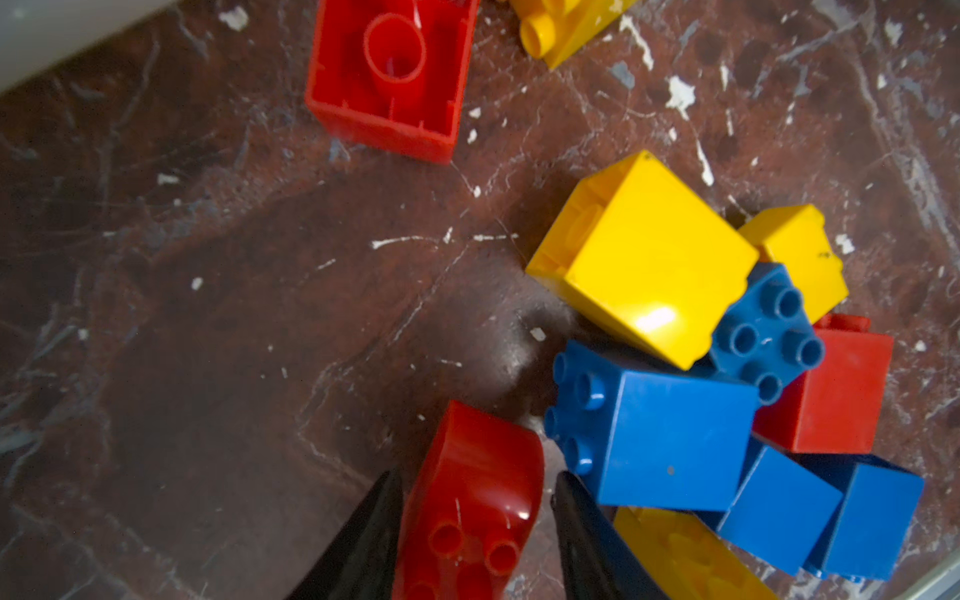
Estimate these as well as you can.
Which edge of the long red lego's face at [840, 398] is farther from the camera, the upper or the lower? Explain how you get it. Normal (right, down, forward): (0.15, 0.10, -0.98)
Result: The lower edge
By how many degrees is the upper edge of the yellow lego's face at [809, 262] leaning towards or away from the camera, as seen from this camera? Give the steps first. Normal (right, down, forward): (0.18, 0.10, -0.98)
Result: Towards the camera by 3 degrees
